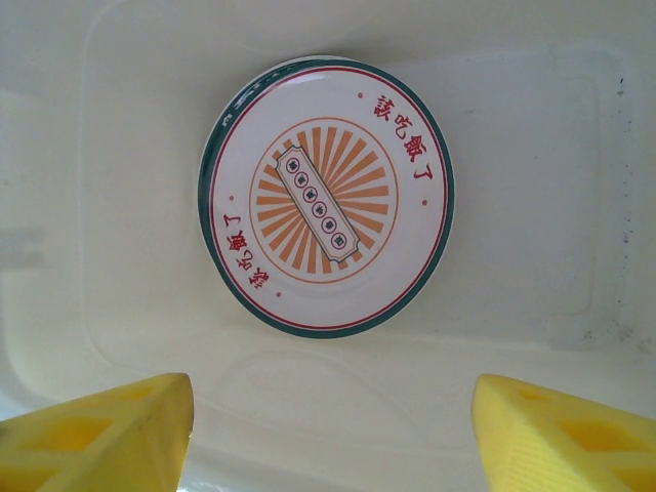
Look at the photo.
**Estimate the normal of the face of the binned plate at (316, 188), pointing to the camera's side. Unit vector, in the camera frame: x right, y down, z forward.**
(-0.33, 0.09, -0.94)

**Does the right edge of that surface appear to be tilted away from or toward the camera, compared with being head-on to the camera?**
toward the camera

